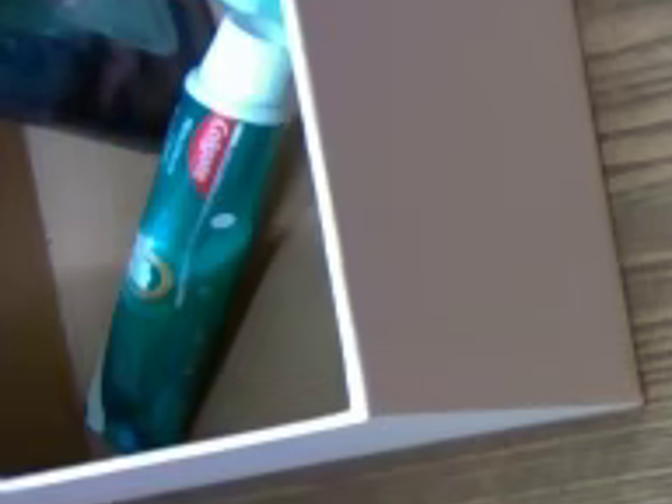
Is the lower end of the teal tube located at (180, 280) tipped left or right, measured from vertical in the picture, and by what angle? 15° left
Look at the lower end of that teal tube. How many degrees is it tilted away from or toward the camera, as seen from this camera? 32° away from the camera
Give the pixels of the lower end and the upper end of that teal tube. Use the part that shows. (133, 454) and (226, 107)
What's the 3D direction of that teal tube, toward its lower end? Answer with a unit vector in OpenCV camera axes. x=-0.26, y=0.84, z=0.48
